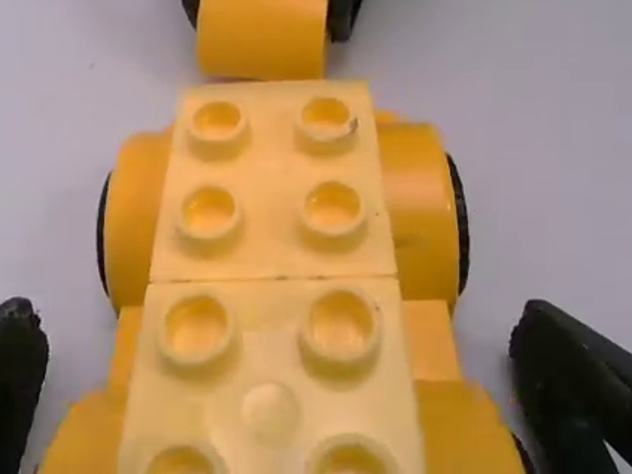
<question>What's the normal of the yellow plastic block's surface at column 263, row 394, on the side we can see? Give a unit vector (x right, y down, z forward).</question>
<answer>x=0.02, y=-0.58, z=-0.82</answer>
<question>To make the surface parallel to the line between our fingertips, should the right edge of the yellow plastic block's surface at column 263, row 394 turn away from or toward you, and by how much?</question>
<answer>turn it 2 deg away from me</answer>
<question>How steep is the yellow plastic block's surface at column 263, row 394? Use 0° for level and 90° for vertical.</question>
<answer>3 deg</answer>
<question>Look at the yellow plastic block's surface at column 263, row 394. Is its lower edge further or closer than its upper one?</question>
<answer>closer</answer>
